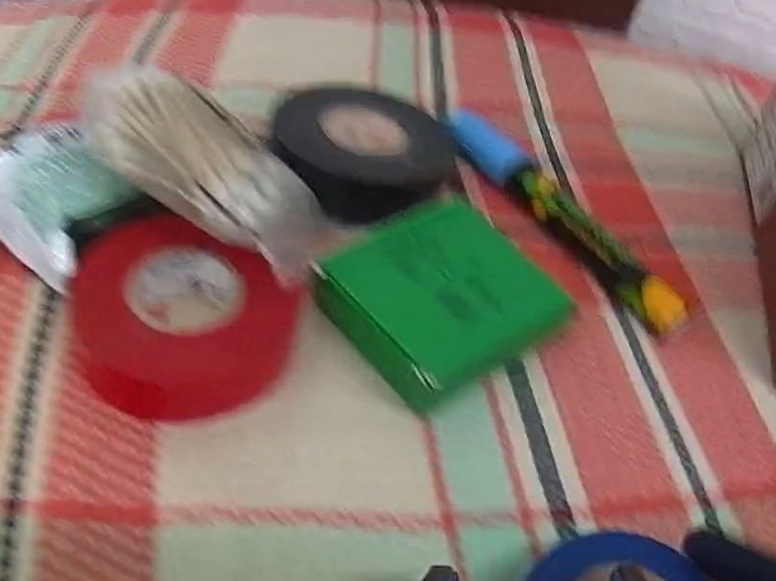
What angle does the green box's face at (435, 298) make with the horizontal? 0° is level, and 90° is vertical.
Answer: 2 deg
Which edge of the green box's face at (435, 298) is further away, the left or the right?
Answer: the right edge
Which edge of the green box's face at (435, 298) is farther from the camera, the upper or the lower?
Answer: the upper edge
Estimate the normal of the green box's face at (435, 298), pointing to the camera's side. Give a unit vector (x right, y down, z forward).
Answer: x=0.14, y=-0.67, z=-0.73
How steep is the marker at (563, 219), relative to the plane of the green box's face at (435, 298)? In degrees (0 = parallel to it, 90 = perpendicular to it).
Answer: 1 deg
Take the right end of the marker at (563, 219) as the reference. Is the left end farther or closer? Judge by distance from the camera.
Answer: farther
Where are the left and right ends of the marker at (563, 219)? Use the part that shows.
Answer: (448, 114) and (675, 328)
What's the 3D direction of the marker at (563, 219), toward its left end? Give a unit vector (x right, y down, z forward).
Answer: x=-0.56, y=-0.65, z=0.51
